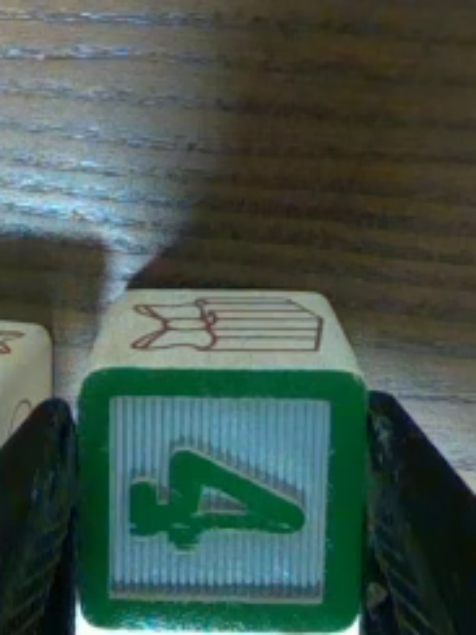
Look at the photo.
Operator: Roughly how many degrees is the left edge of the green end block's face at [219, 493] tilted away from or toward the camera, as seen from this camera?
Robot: 1 degree toward
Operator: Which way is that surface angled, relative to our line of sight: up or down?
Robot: down
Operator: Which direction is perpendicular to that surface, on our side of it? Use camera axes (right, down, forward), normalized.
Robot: [0.04, 0.14, -0.99]
